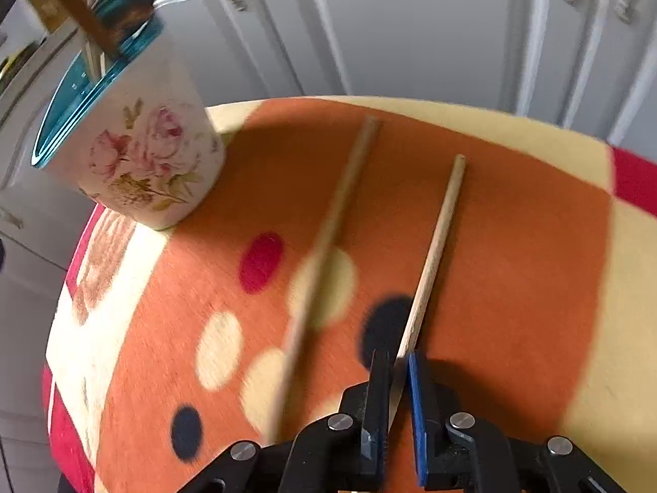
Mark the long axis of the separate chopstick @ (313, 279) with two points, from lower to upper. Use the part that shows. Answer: (270, 446) and (372, 116)
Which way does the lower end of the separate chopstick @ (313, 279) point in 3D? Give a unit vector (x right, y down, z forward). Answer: [-0.29, 0.90, -0.33]
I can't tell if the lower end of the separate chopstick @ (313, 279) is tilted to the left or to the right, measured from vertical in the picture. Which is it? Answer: Left
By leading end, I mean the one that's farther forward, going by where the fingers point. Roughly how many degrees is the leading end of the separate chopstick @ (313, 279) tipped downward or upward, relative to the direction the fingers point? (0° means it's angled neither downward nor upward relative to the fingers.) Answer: Up by 58°
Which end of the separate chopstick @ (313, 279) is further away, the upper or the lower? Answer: Upper
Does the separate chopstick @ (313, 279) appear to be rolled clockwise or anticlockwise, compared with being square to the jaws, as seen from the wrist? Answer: Clockwise
